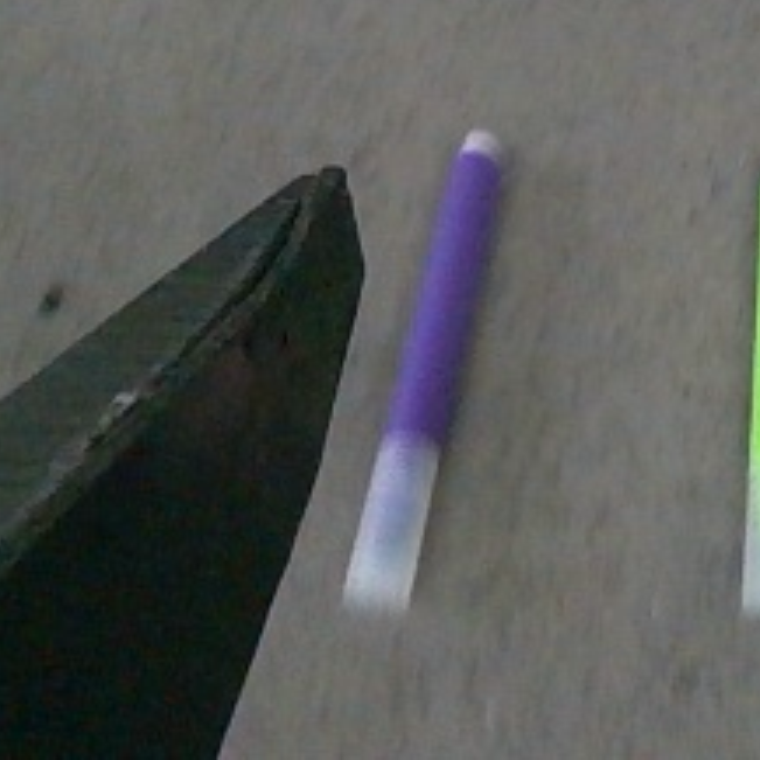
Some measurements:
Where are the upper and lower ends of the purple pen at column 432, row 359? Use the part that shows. column 485, row 132 and column 374, row 610
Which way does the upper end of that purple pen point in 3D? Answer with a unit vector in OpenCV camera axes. [0.20, -0.88, 0.44]
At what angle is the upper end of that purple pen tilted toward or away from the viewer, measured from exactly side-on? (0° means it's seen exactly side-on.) 28° away
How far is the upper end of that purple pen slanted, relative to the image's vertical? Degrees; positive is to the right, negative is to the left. 13
